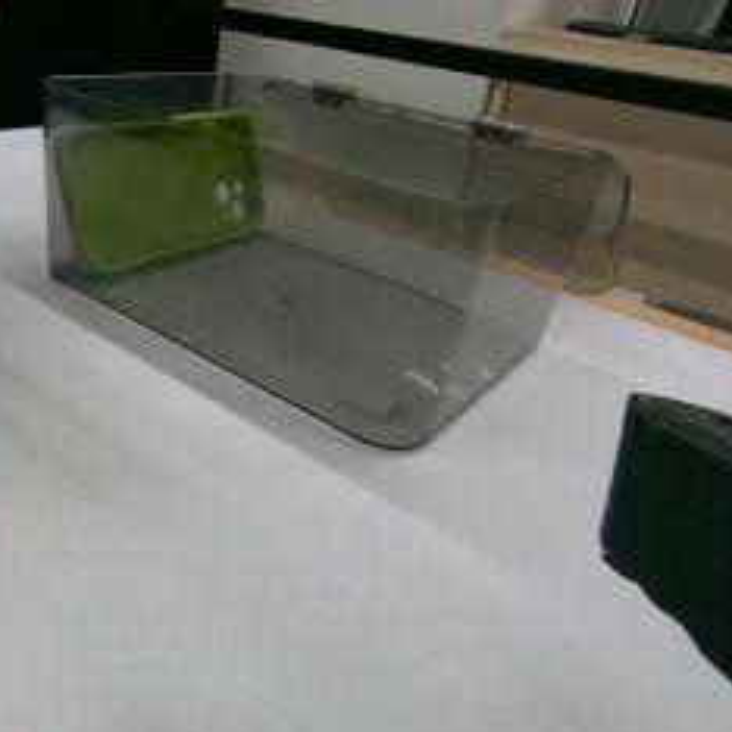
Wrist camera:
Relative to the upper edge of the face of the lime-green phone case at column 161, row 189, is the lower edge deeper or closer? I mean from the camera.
Deeper.
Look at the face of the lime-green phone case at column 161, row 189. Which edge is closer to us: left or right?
The right edge.
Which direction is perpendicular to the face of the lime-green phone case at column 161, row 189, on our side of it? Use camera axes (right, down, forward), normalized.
x=-0.51, y=0.32, z=-0.80
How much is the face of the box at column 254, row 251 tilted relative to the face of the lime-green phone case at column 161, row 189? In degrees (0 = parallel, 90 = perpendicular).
1 degree.
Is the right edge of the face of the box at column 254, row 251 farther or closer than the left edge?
Closer.
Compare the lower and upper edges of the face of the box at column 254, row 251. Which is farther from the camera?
The lower edge.
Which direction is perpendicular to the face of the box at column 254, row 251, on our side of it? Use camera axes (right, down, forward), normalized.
x=-0.49, y=0.33, z=-0.80
